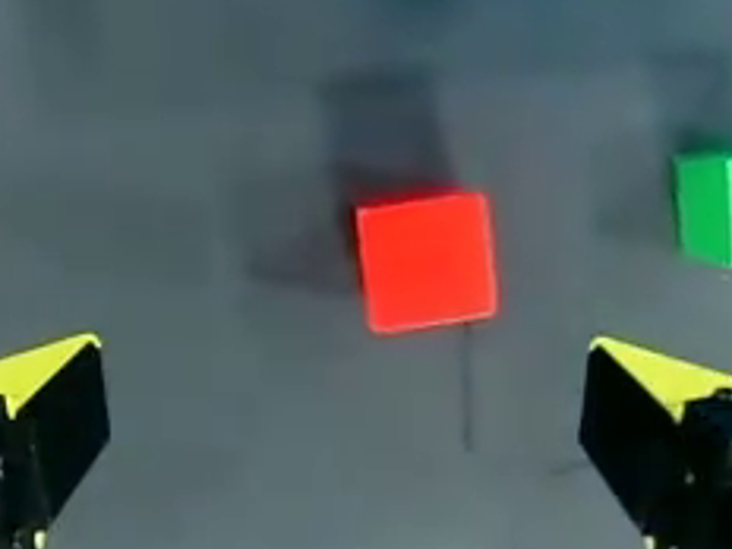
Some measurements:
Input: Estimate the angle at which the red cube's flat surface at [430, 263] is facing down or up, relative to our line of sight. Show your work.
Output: Normal (right, down, forward): x=0.06, y=0.20, z=-0.98
Result: 11 degrees down.
